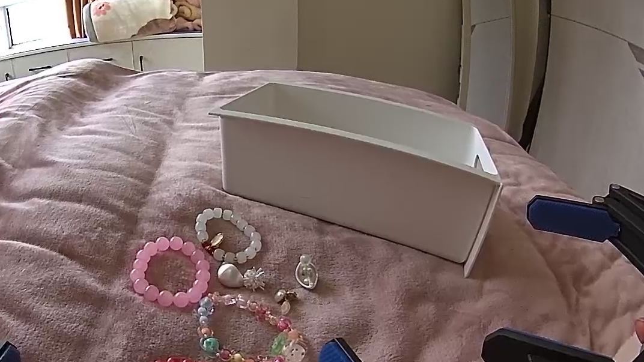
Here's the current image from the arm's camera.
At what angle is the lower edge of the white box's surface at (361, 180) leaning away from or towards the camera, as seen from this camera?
29° away from the camera.
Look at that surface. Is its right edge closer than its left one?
Yes.
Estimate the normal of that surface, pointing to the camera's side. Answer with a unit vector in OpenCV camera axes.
[-0.28, 0.48, -0.83]
